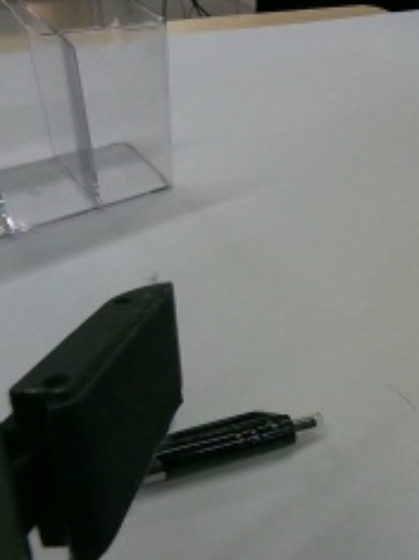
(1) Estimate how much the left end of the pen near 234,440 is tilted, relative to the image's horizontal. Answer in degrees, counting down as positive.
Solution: 14
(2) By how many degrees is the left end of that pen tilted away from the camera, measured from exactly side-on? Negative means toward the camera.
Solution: -8
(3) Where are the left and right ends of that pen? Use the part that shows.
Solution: 140,462 and 321,419
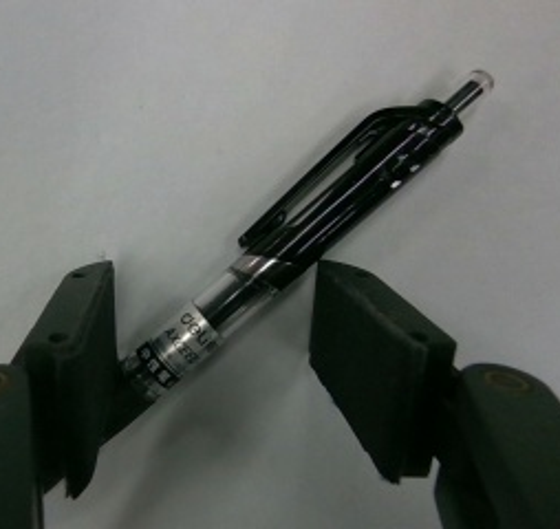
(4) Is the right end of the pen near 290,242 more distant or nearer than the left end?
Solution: more distant
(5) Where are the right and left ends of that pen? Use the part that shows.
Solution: 476,65 and 135,389
